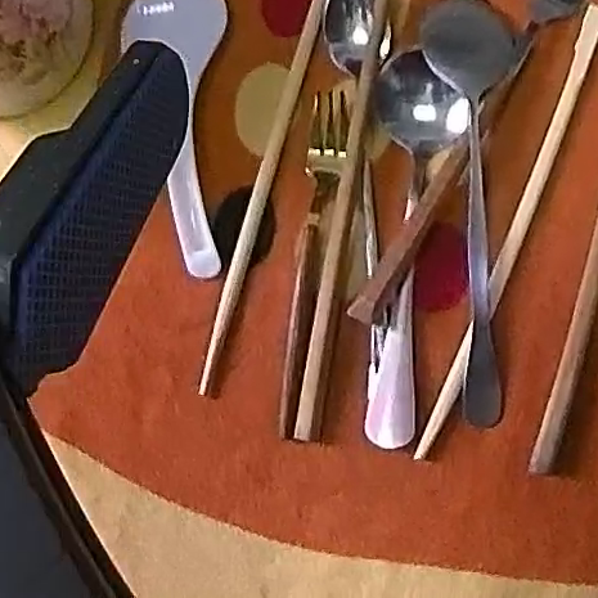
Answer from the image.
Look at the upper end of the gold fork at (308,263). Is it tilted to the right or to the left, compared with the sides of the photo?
to the right
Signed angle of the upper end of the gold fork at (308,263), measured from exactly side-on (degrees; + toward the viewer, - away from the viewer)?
-11
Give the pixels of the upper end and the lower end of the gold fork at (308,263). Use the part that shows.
(338,87) and (282,437)
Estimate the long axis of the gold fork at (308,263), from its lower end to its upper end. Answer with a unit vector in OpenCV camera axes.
x=0.17, y=-0.98, z=0.13
